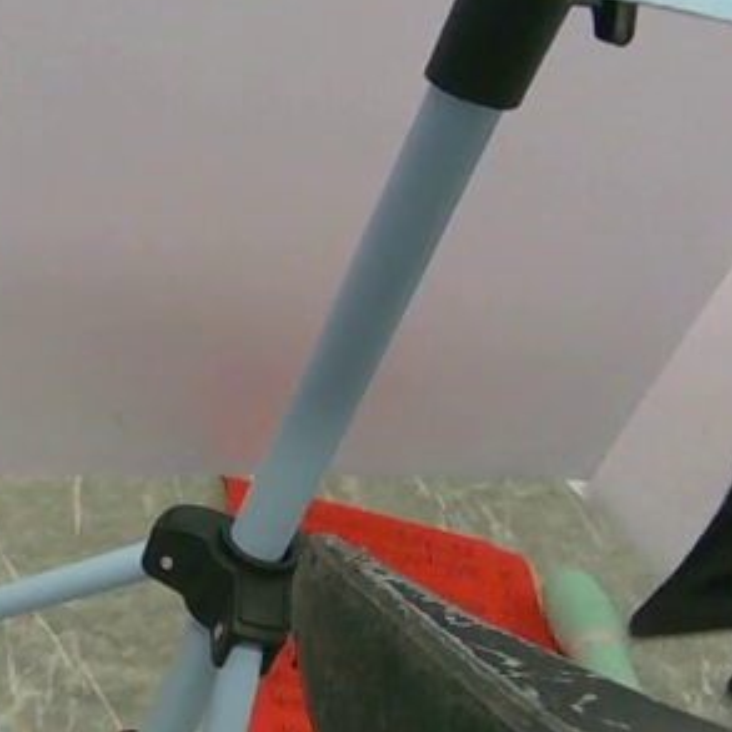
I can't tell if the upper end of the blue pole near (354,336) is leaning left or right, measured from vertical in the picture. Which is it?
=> right
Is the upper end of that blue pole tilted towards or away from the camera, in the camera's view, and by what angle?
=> 26° towards the camera
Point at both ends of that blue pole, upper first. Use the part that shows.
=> (464,99) and (251,554)
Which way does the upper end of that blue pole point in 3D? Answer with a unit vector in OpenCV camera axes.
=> x=0.38, y=-0.82, z=-0.43
